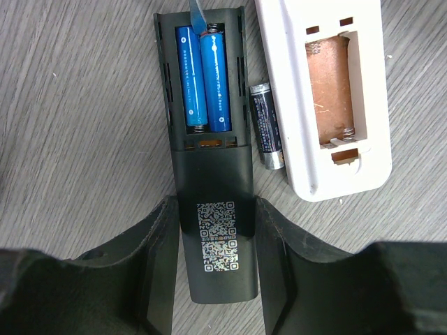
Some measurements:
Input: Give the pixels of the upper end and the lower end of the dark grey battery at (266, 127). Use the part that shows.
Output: (258, 84) and (274, 169)
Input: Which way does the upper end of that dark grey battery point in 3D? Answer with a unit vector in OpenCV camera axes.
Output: (-0.23, -0.93, -0.27)
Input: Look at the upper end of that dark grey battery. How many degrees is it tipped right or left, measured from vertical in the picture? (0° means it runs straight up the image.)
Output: Left by 11 degrees
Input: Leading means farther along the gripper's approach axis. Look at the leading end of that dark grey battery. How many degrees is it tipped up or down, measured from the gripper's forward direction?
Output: Up by 56 degrees
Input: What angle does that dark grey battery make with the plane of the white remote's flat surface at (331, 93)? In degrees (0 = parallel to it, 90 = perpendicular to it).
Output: 3 degrees
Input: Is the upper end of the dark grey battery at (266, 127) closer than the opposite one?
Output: Yes
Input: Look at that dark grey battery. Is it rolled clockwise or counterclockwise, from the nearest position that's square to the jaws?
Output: Counterclockwise
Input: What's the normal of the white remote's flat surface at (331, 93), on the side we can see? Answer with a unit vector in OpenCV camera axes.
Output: (0.05, 0.32, -0.95)
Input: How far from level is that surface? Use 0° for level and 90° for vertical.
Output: 4 degrees
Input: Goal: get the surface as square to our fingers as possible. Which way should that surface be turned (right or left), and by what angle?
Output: Turn it left by 3 degrees
